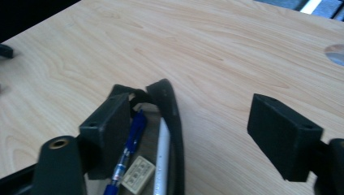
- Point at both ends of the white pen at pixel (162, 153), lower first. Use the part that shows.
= (160, 194) and (164, 117)
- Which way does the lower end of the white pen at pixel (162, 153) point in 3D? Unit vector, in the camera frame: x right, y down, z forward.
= (-0.03, 0.82, -0.57)
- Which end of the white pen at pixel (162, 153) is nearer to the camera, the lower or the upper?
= Lower
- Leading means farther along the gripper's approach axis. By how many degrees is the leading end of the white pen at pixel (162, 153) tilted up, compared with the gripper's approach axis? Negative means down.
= 38
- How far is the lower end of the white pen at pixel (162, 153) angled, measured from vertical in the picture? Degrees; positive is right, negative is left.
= -3
